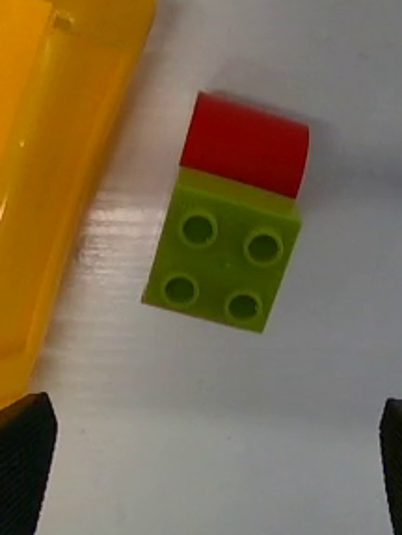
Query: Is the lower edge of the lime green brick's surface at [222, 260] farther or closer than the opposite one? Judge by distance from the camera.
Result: farther
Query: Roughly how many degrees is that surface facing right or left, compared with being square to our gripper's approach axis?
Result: 7° right
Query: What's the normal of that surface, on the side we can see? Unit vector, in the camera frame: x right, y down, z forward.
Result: [0.04, 0.37, -0.93]
